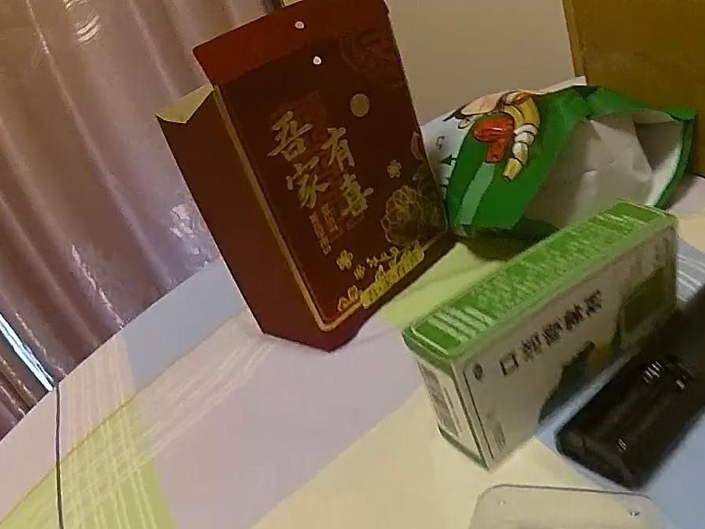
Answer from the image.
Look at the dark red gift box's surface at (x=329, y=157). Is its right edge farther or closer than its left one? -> farther
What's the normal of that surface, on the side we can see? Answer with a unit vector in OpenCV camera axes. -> x=0.63, y=0.11, z=-0.77
